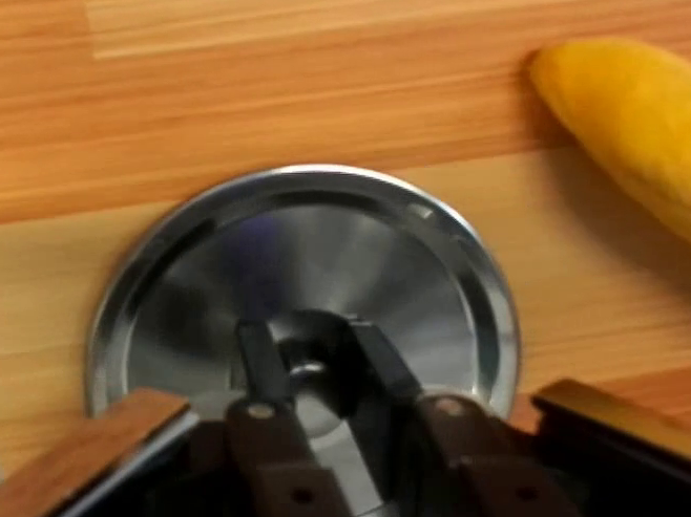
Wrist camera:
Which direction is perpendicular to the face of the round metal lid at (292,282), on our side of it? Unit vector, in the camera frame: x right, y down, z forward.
(0.27, 0.29, -0.92)

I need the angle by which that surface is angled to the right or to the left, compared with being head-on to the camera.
13 deg to the right

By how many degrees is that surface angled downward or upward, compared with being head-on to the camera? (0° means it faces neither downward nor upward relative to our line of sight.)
19 deg downward

